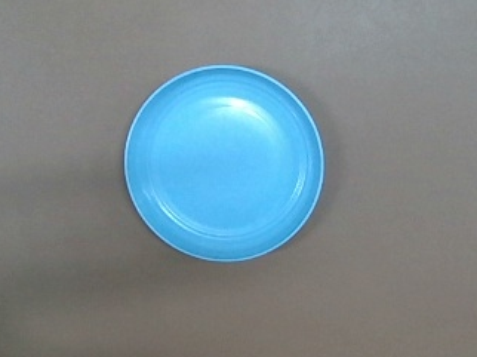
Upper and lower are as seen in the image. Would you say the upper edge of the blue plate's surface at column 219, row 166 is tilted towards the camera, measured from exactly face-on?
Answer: yes
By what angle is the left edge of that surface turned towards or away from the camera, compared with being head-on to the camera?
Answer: away from the camera by 4°
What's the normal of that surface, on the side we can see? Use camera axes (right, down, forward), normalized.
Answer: [-0.04, 0.16, -0.99]
